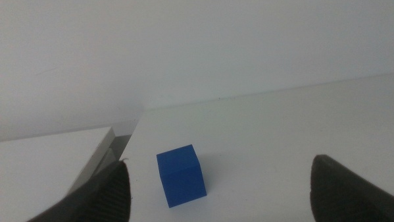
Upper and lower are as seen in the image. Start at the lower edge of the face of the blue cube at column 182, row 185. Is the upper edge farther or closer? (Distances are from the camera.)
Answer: Closer.
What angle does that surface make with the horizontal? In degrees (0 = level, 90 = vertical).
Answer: 85°.
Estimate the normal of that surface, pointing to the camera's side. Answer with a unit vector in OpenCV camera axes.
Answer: [0.21, 0.47, -0.86]
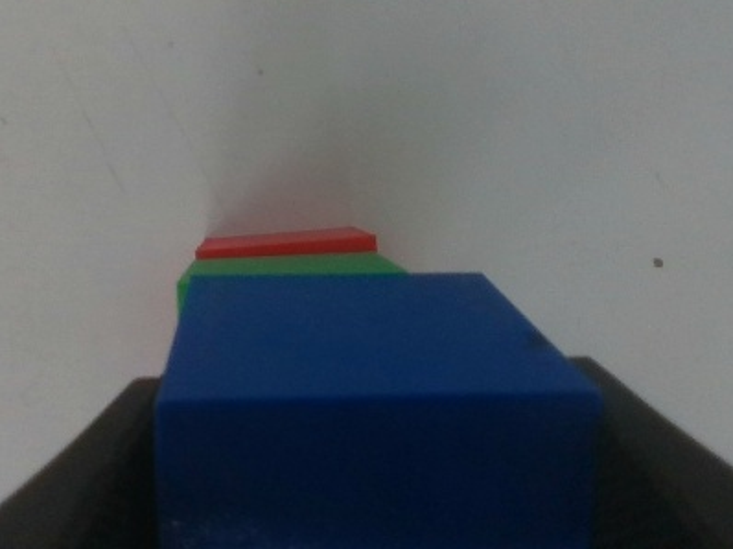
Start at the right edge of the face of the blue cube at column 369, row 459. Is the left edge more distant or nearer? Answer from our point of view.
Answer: Nearer.
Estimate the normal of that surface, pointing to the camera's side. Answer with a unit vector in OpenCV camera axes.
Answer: [0.18, 0.04, -0.98]
